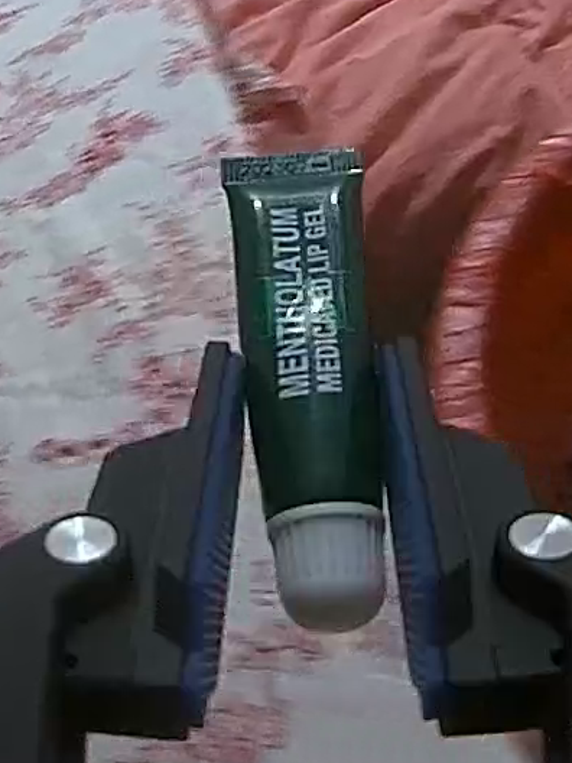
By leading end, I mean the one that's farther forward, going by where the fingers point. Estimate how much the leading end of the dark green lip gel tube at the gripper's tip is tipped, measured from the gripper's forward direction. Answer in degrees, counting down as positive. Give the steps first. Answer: Ends: upper (289, 151); lower (335, 633)
Axis, lower to upper (right, down, forward): [-0.07, -0.90, 0.42]
Fingers: [0.03, -0.49, 0.87]
Result: -36
